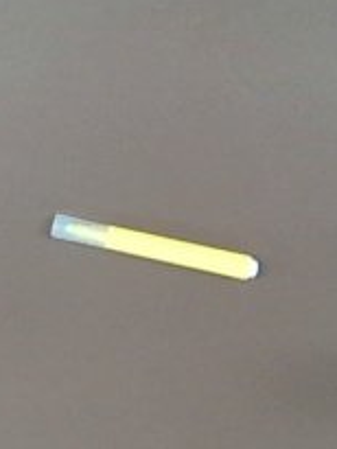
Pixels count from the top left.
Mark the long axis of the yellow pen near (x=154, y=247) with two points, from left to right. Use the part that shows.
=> (x=51, y=225) and (x=259, y=271)
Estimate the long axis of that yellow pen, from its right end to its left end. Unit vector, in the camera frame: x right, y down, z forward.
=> (-0.98, -0.21, 0.02)
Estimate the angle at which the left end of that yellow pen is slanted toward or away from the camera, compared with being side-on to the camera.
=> 2 degrees away
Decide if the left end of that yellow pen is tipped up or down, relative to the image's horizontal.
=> up
